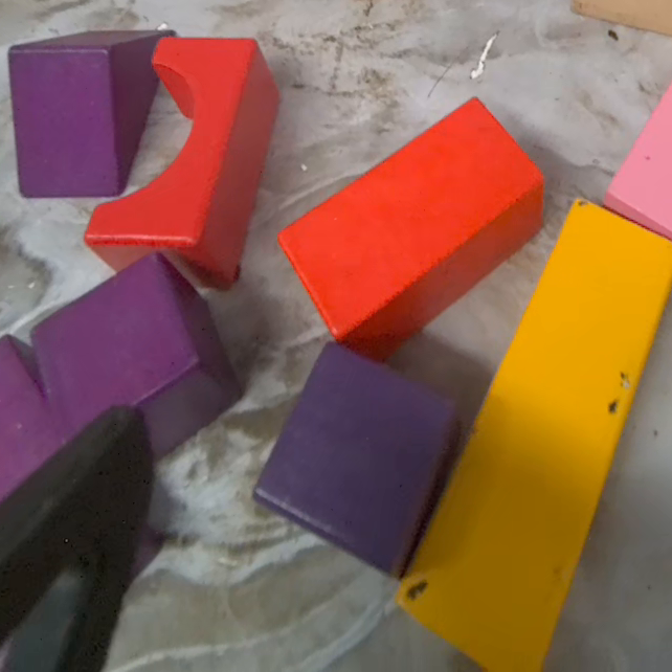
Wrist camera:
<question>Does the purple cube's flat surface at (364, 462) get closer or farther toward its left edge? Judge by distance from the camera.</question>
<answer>farther</answer>
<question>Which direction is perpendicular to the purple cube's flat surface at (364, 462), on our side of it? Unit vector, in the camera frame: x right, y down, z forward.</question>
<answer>x=-0.21, y=-0.24, z=-0.95</answer>
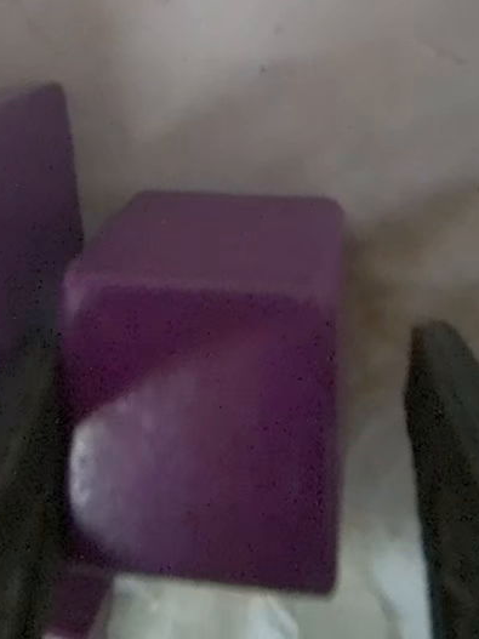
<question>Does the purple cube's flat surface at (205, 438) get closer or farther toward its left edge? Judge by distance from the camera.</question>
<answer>farther</answer>
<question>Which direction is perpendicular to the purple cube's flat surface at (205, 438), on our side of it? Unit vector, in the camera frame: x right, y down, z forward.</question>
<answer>x=-0.17, y=0.38, z=-0.91</answer>
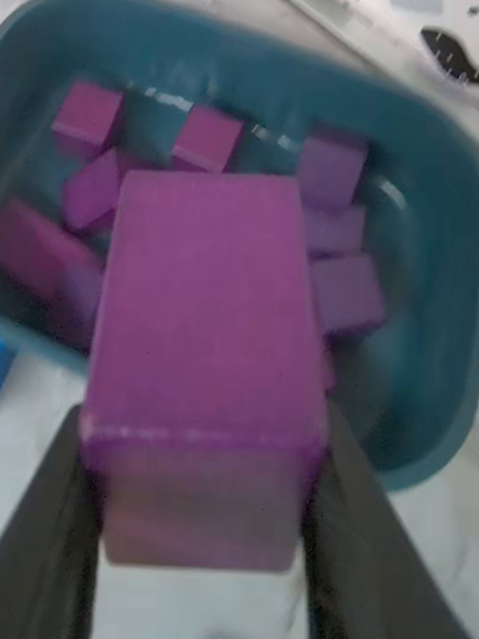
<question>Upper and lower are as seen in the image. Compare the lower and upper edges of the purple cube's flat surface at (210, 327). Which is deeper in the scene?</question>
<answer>upper</answer>
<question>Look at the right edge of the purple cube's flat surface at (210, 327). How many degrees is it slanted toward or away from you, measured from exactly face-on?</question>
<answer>3° away</answer>
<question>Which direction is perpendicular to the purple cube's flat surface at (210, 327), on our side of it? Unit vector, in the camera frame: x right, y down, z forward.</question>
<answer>x=0.07, y=-0.51, z=-0.86</answer>
